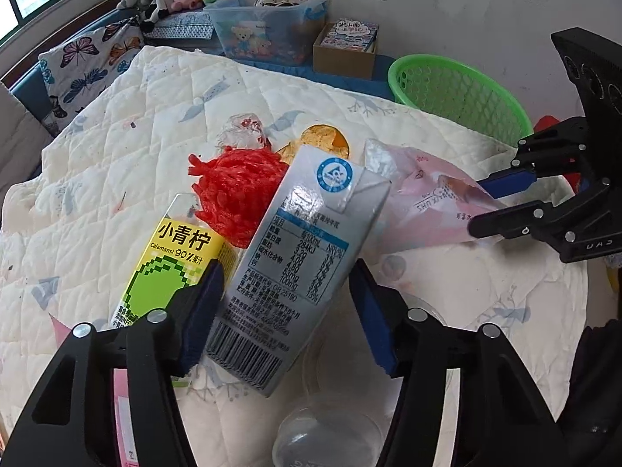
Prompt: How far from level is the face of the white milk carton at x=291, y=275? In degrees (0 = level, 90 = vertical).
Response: 26°

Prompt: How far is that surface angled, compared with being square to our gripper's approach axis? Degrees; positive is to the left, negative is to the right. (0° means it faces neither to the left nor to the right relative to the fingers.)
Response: 16

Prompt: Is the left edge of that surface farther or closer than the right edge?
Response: farther

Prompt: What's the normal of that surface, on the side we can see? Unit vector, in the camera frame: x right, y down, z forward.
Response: x=-0.14, y=-0.02, z=-0.99

